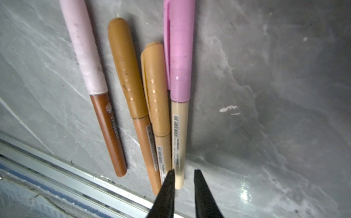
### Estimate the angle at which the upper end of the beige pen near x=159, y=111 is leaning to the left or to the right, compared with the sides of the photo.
left by 7°

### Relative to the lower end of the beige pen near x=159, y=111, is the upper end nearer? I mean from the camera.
yes

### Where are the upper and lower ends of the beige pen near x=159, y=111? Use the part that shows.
x=151, y=42 and x=167, y=181

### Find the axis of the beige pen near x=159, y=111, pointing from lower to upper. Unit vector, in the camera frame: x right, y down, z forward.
(-0.06, -0.92, -0.40)

